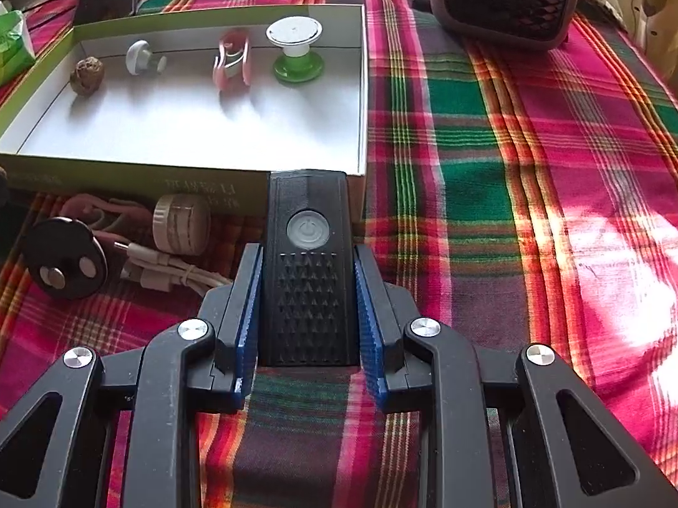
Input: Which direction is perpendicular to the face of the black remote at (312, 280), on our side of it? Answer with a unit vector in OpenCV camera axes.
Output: (0.04, -0.36, -0.93)
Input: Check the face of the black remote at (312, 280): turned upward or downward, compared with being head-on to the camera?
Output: Up
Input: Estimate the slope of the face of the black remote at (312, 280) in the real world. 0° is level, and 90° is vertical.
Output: 6 degrees
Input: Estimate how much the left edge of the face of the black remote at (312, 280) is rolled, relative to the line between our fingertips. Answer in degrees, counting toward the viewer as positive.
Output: -3
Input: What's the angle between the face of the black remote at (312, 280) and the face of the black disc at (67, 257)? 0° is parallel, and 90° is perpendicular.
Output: 43 degrees
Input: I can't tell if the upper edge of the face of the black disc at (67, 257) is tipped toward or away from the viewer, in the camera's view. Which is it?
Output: Toward
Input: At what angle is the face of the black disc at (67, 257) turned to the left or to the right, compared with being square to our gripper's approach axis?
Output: 5 degrees right
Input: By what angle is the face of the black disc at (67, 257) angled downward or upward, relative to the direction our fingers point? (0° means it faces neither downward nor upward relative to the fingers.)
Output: 8 degrees up
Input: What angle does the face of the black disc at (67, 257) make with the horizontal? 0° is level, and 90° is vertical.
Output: 49 degrees
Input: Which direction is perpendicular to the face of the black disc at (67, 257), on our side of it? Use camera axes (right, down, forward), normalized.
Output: (0.18, 0.36, -0.92)
